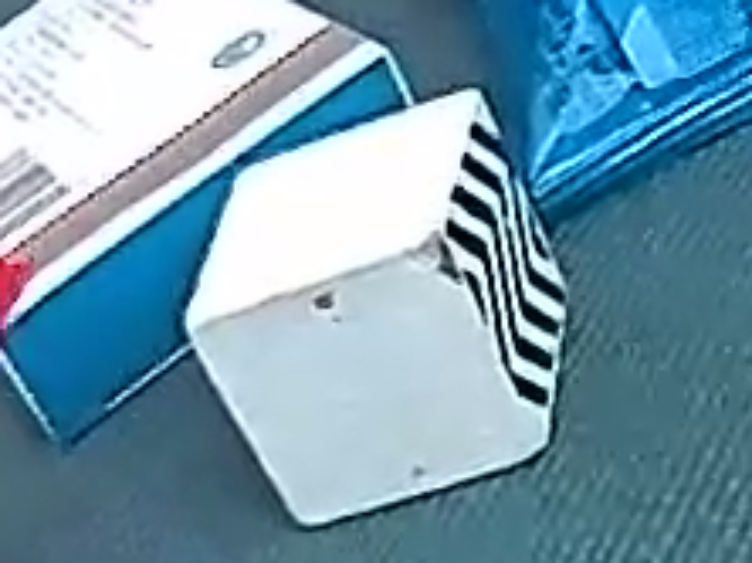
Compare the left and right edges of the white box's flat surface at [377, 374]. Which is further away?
Left.
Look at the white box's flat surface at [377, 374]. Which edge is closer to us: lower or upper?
Upper.
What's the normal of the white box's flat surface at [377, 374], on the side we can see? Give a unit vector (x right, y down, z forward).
(-0.14, 0.55, -0.82)
